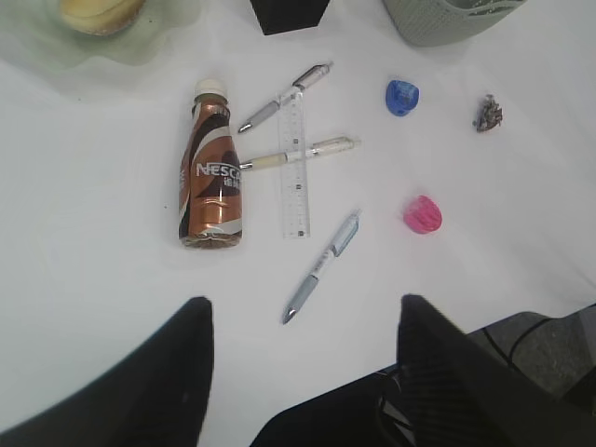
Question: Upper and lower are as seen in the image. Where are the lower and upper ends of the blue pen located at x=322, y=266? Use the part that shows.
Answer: x=282, y=322 and x=361, y=211

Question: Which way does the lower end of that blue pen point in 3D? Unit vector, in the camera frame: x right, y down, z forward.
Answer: (-0.57, 0.73, -0.37)

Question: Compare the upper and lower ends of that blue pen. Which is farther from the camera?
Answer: upper

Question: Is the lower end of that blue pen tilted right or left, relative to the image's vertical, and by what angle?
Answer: 36 degrees left

